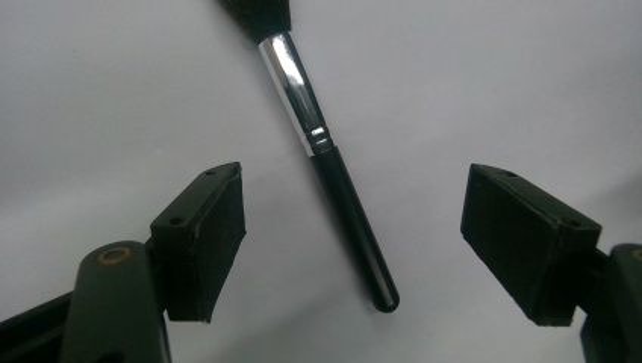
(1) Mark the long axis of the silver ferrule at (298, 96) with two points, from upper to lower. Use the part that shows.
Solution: (273, 35) and (321, 152)
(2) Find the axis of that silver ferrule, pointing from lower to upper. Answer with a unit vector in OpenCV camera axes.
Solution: x=-0.38, y=-0.92, z=-0.13
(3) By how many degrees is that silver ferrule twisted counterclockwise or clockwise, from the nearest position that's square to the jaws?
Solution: 23 degrees CCW.
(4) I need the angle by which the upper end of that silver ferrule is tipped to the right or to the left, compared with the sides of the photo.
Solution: 22 degrees left.
